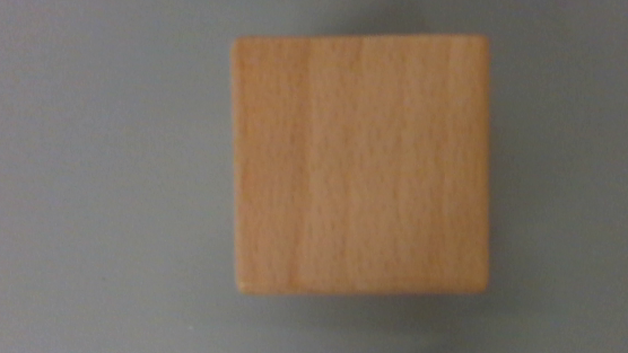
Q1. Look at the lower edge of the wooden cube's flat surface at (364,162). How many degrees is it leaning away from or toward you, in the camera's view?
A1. 4 degrees toward me

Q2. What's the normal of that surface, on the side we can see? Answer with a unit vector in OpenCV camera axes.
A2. [-0.07, -0.05, -1.00]

